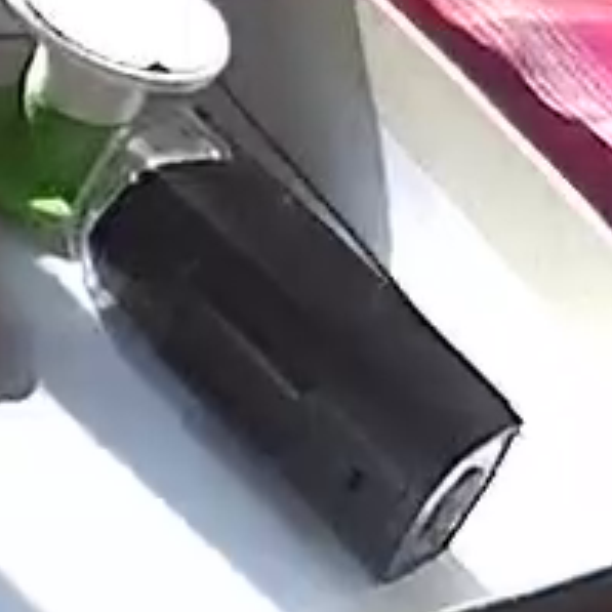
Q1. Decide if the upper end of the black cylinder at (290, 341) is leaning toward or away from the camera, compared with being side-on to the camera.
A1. away

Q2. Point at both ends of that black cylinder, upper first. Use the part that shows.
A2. (111, 158) and (464, 529)

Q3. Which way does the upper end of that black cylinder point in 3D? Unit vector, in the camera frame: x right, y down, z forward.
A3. [-0.66, -0.66, 0.35]

